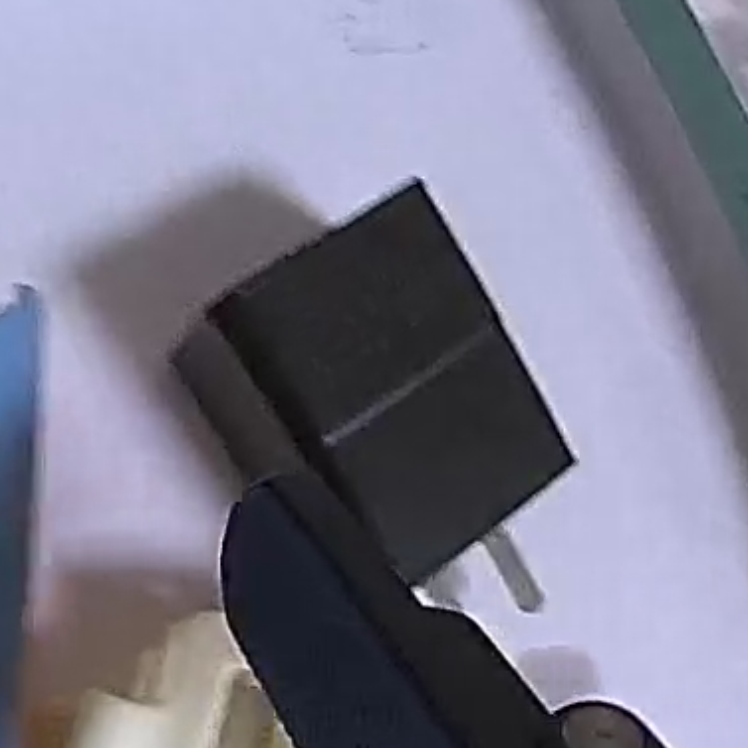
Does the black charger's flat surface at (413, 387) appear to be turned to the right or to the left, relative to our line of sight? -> To the right.
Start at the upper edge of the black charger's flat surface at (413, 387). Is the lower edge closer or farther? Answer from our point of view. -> Closer.
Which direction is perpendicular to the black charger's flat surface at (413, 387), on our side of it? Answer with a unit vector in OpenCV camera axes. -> [0.41, -0.24, -0.88]
